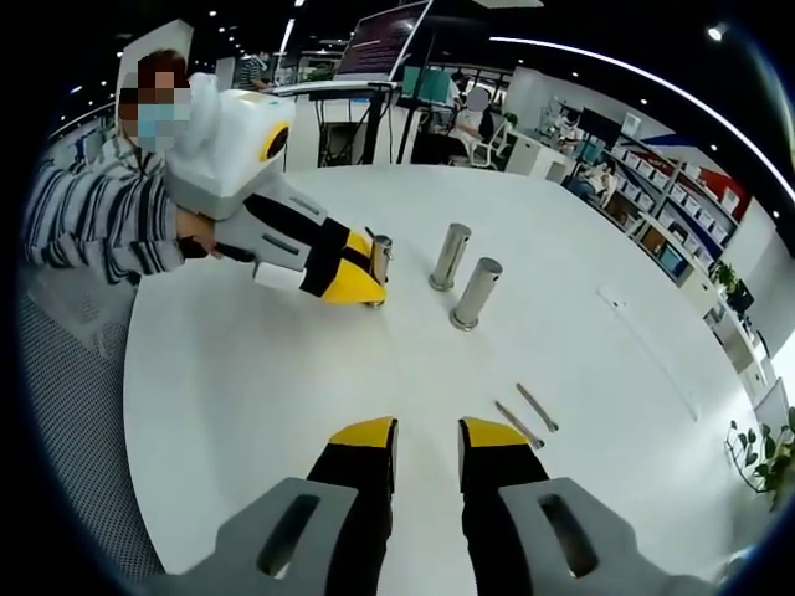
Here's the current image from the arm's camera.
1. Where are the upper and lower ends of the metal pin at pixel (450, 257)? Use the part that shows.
(461, 224) and (438, 290)
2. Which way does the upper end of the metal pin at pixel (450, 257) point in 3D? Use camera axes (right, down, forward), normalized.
(0.16, -0.71, -0.68)
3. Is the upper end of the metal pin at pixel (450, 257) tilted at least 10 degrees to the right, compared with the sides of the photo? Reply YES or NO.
YES
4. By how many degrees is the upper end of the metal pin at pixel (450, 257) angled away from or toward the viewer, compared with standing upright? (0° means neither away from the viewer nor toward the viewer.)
2 degrees away
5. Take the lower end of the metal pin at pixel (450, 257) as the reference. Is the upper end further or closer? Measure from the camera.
closer
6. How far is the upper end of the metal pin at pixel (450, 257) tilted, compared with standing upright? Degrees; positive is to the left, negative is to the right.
1
